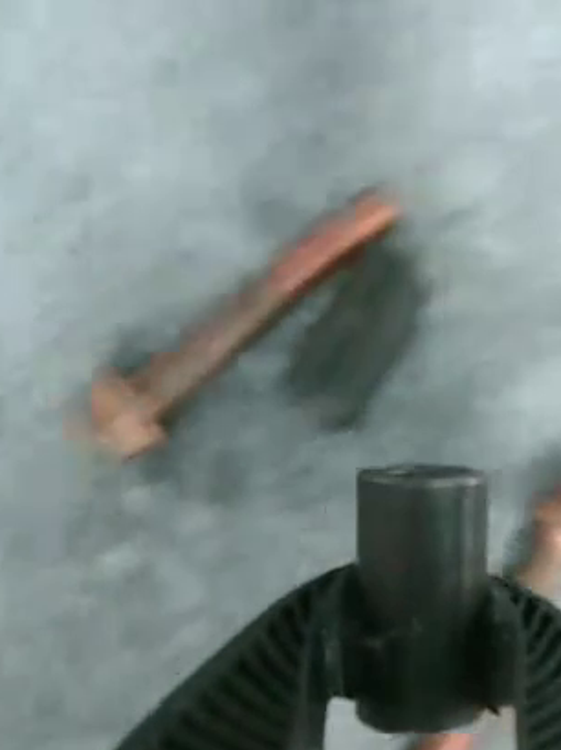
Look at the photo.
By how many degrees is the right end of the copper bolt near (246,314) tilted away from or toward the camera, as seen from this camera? away by 12°
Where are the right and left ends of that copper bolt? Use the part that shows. (388,195) and (98,439)
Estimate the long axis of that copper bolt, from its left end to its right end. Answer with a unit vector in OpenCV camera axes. x=0.73, y=-0.66, z=0.18
